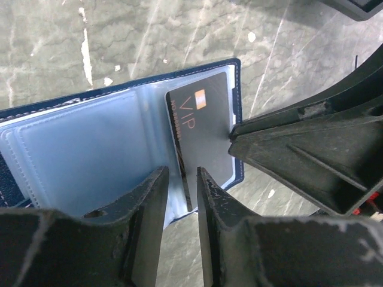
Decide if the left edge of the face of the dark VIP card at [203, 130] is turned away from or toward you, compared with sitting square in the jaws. toward me
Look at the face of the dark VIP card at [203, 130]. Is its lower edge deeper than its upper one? yes
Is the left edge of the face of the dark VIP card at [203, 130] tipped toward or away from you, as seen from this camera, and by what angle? toward me by 46°
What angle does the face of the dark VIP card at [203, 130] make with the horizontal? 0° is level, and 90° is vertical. 6°
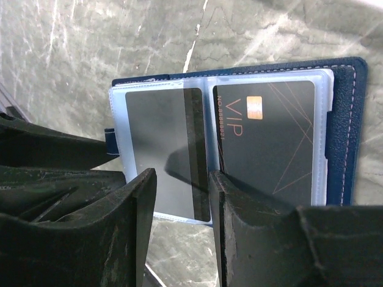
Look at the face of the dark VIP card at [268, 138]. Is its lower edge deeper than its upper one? yes
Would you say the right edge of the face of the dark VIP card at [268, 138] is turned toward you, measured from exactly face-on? yes
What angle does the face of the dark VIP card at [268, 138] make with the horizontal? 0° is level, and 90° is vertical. 2°
